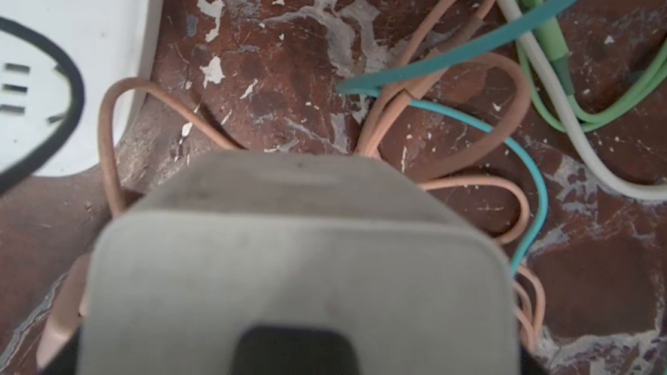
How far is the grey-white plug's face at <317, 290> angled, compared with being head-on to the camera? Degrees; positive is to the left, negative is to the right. -6
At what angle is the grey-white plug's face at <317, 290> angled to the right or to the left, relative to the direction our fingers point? to the right by 1 deg
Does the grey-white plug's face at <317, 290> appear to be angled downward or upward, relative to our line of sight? downward
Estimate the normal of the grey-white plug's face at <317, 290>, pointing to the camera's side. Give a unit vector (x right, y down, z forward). (0.13, 0.28, -0.95)
